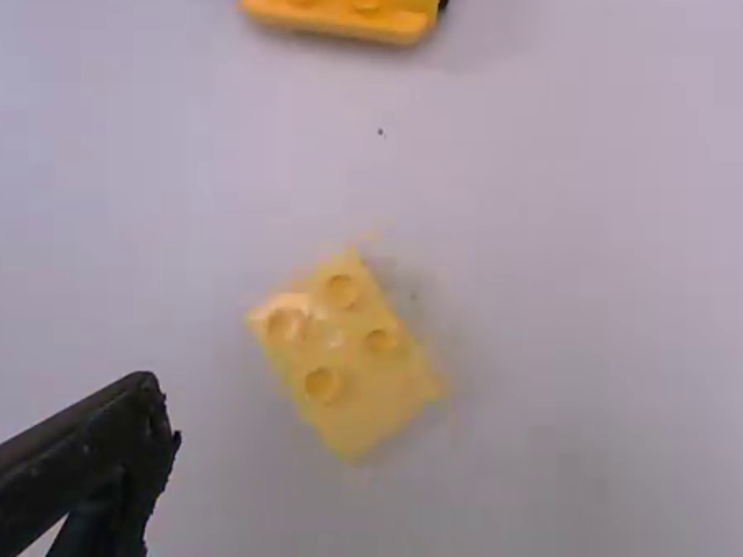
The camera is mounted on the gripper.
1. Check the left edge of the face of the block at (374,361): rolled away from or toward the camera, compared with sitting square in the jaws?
toward the camera
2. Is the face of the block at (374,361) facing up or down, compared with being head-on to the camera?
down
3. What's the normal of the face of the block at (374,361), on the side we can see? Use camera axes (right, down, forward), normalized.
(0.10, 0.11, -0.99)
